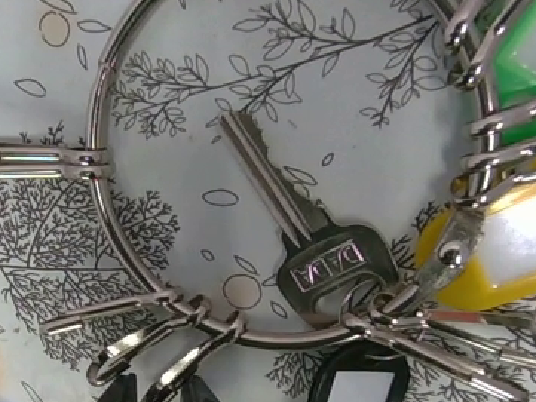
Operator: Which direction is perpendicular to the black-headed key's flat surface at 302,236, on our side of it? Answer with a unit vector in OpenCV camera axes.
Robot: (-0.23, 0.22, -0.95)
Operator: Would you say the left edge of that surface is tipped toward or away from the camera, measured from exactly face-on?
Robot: Away.
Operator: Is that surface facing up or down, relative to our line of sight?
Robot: Down.
